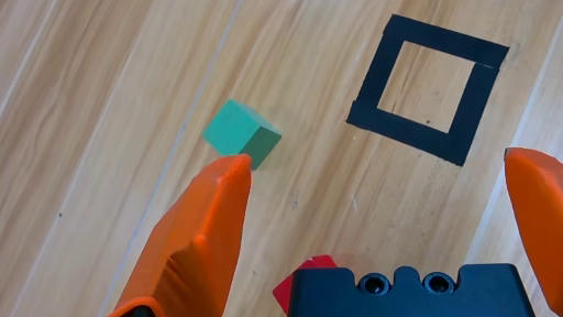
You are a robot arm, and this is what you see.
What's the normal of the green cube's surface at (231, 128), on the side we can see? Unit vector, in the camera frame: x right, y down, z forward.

(-0.44, -0.16, -0.88)

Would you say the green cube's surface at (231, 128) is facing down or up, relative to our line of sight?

Up.

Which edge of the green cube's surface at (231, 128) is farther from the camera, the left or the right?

Left.

